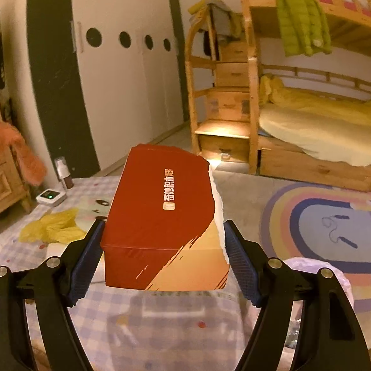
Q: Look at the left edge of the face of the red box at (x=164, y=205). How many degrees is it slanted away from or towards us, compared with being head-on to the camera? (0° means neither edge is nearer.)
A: Towards us by 3 degrees.
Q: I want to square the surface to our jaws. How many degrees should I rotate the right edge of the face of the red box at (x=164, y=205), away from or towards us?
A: Turn it towards us by 2 degrees.
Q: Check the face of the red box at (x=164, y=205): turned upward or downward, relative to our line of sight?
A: Upward.
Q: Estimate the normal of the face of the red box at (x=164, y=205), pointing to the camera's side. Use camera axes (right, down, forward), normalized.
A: (0.09, -0.81, -0.58)
